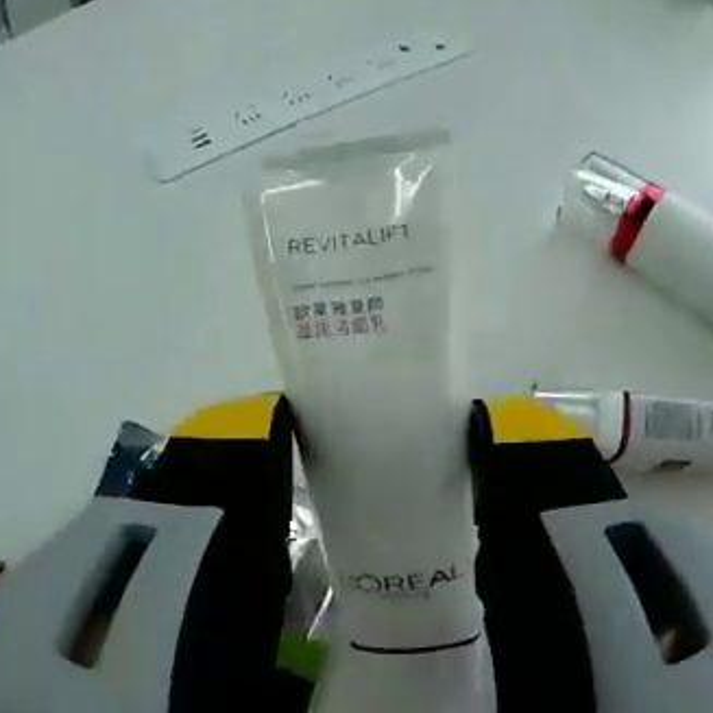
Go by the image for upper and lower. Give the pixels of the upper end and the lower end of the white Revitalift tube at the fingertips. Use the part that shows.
column 343, row 143 and column 421, row 650
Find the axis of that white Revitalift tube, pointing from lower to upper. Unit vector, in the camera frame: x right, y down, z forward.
(-0.14, -0.93, -0.34)
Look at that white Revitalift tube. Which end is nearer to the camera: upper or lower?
The upper end
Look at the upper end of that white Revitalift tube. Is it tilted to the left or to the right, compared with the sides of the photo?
To the left
